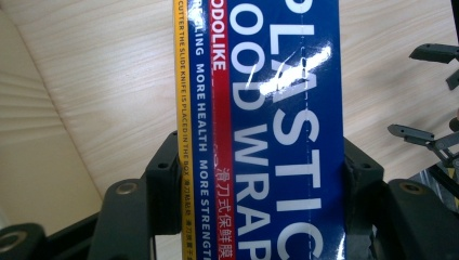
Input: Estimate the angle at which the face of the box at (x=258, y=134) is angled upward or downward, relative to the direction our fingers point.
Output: Upward by 18 deg.
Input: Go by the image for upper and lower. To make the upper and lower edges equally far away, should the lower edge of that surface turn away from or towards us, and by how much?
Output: Turn it towards us by 1 deg.
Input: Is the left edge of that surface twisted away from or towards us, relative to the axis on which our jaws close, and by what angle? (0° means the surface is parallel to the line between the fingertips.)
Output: Towards us by 3 deg.
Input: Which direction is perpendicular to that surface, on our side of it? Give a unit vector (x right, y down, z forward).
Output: [0.05, 0.00, -1.00]
